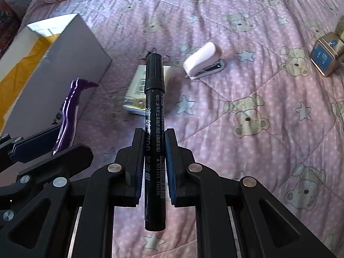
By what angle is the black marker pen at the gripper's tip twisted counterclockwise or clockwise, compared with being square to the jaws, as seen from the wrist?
1 deg CCW.

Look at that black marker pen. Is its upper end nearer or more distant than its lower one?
More distant.

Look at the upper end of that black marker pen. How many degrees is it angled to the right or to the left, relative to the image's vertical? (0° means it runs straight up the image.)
1 deg left.

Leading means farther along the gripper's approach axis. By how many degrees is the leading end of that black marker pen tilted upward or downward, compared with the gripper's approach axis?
46 deg up.

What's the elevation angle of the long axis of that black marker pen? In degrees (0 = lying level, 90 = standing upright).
4 deg.

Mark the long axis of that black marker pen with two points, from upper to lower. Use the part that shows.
(153,53) and (155,230)

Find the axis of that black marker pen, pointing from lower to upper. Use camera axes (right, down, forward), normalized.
x=-0.05, y=-0.96, z=0.27

